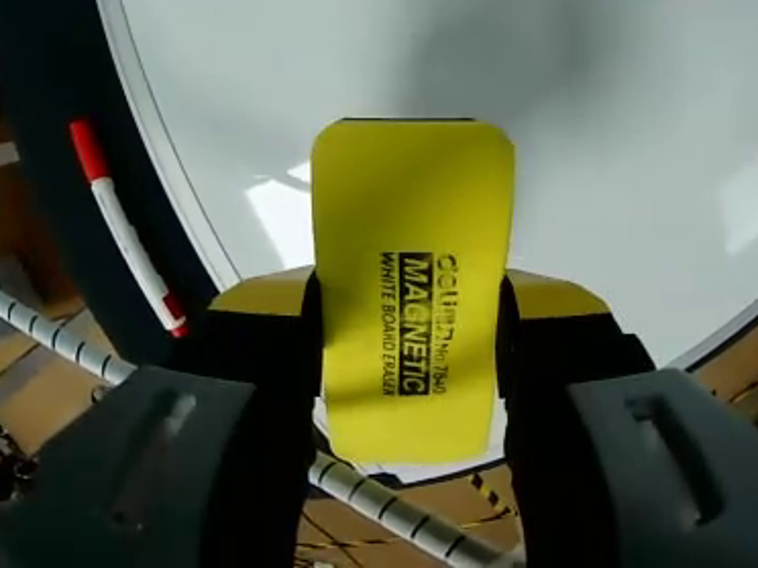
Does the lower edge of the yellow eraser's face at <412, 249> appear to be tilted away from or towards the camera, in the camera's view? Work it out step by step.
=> Normal (right, down, forward): x=-0.09, y=0.33, z=-0.94
Result: Away
